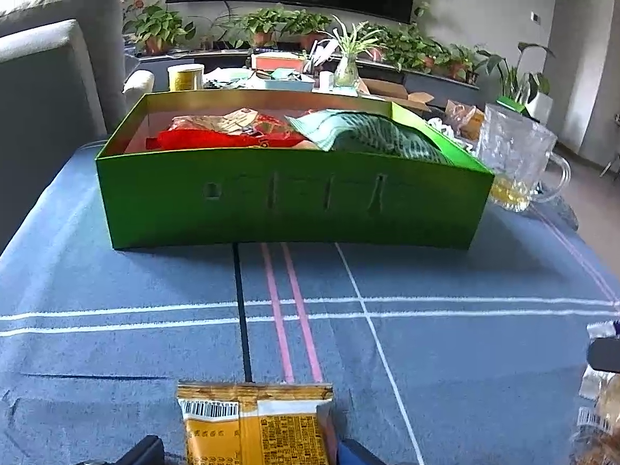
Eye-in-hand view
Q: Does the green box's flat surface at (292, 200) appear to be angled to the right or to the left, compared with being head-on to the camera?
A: Right.
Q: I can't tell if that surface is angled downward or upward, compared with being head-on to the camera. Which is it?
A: Down.
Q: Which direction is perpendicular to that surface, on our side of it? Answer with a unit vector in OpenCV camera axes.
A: (0.19, 0.52, -0.83)
